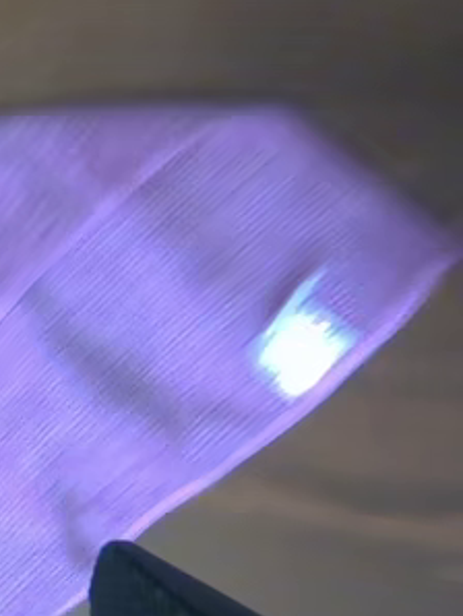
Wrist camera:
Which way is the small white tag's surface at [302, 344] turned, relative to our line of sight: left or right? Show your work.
Normal (right, down, forward): x=0.21, y=-0.05, z=-0.98
Result: right

